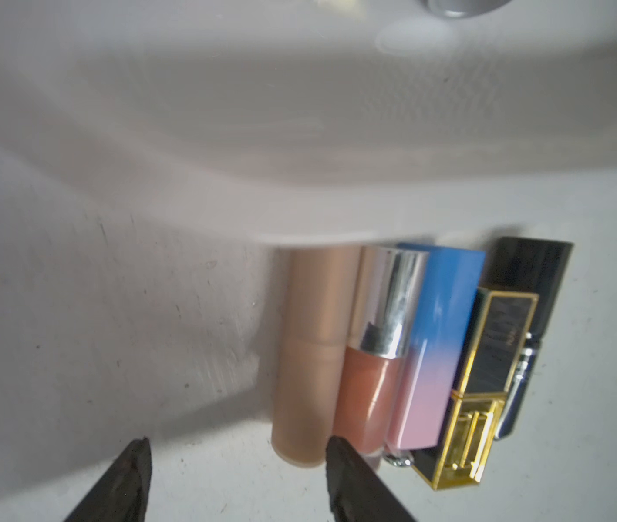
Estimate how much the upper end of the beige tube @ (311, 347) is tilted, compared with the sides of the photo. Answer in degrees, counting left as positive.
-9

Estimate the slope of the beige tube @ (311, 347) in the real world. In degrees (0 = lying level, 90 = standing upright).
3°

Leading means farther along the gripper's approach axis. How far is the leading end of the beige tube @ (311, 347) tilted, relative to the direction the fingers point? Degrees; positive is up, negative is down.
73

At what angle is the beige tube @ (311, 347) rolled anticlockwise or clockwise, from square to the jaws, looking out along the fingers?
clockwise by 7°

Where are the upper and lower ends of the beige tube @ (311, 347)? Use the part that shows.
(327, 240) and (293, 465)

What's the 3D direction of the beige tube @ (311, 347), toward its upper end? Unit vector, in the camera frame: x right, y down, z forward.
x=0.14, y=-0.99, z=-0.07

